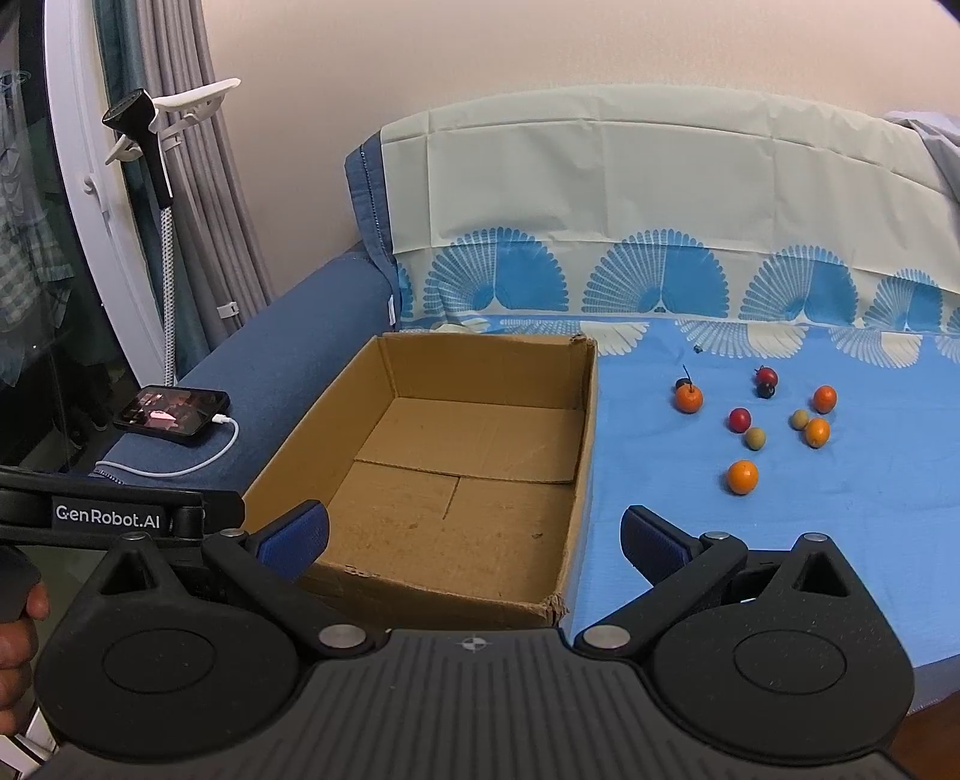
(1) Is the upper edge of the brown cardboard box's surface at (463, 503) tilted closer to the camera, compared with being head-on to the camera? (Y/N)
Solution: N
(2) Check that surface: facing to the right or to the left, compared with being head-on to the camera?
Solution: to the left
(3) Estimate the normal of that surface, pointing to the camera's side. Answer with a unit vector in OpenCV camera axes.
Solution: [-0.12, -0.82, -0.56]
